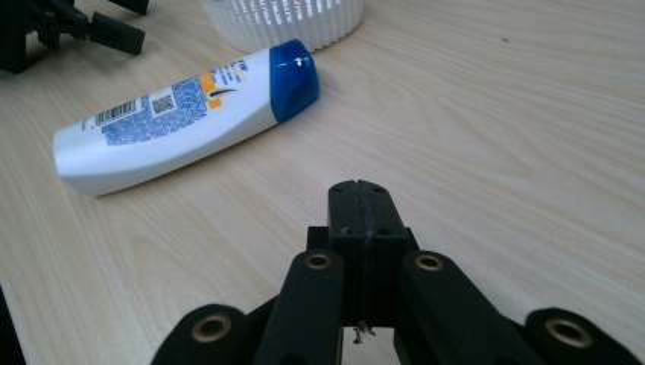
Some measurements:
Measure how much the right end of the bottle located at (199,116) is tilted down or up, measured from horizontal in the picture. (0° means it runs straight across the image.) 23° up
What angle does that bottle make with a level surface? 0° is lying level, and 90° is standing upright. 0°
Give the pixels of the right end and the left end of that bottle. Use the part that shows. (316,67) and (59,175)
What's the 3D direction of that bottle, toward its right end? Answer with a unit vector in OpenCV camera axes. [0.90, -0.42, 0.13]
